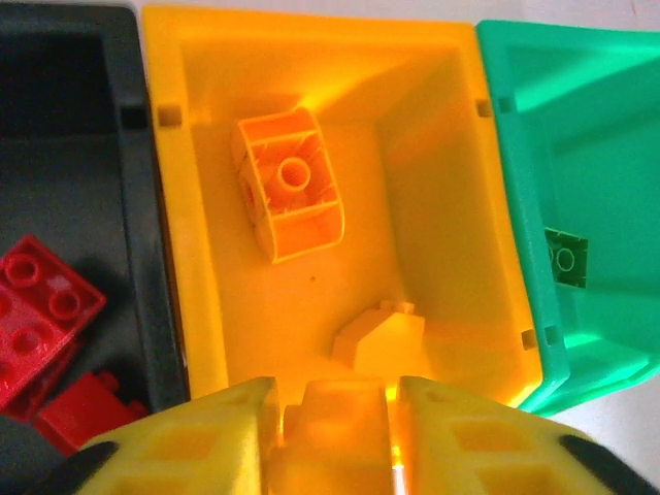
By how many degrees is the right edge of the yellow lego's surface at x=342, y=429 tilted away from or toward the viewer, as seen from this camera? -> toward by 3°
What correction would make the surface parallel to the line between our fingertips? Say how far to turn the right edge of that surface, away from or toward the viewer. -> turn it away from the viewer by 2°
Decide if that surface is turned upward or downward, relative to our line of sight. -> up
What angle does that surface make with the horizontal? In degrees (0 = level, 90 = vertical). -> 72°
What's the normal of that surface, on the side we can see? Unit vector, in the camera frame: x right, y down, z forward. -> [-0.05, -0.96, -0.26]
